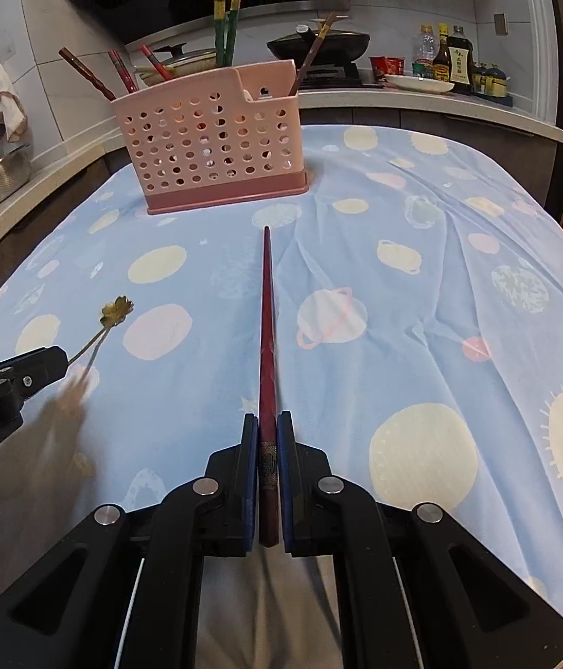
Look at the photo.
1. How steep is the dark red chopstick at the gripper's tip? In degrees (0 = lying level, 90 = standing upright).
9°.
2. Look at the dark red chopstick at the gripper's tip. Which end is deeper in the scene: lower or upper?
Upper.
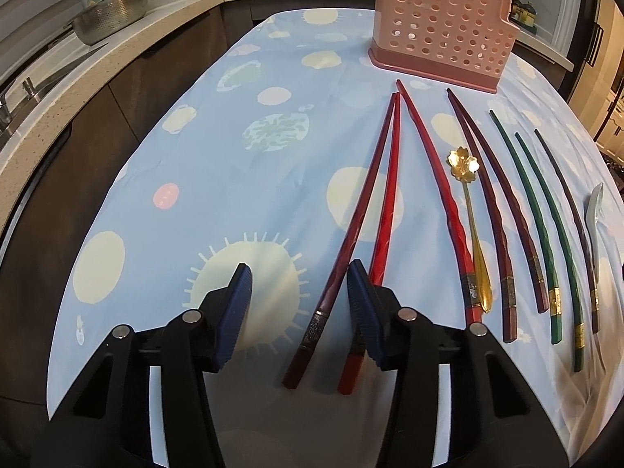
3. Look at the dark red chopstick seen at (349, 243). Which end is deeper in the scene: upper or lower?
Upper.
